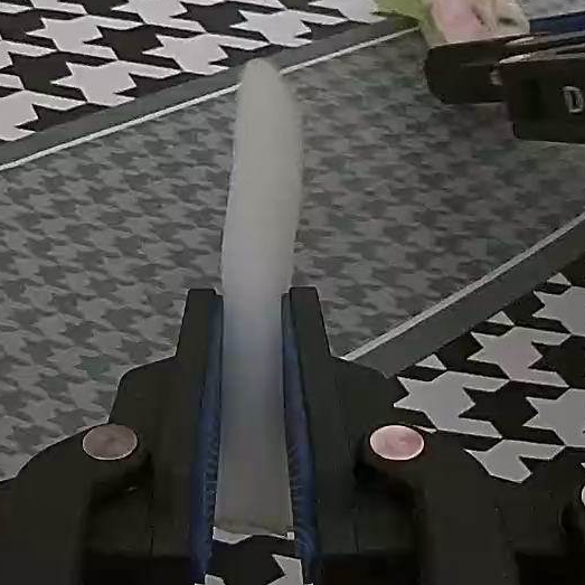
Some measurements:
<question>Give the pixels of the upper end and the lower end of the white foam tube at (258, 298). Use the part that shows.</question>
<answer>(270, 61) and (245, 533)</answer>
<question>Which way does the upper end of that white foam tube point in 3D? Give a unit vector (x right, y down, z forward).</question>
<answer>(0.02, -0.89, 0.45)</answer>
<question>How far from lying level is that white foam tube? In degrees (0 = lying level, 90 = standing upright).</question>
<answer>6°.</answer>
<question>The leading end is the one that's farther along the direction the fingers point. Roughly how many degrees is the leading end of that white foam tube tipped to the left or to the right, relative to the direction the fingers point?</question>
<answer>To the right by 4°.</answer>
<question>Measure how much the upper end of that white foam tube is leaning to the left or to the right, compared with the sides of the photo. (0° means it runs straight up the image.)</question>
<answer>To the right by 3°.</answer>
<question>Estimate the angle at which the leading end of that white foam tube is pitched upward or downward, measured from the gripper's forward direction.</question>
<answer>Upward by 35°.</answer>
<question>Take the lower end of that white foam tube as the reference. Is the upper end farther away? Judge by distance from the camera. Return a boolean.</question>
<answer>True</answer>
